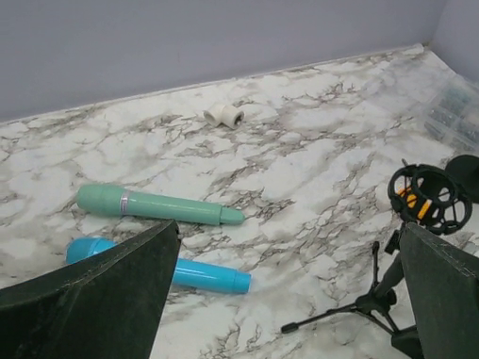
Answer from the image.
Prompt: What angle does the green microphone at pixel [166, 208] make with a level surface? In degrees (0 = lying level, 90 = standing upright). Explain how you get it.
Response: Ends: right [244, 219]; left [76, 195]
Axis, left to right (right, down, forward): (0.99, 0.15, -0.03)
Up: (0.01, -0.62, -0.79)
Result: 4 degrees

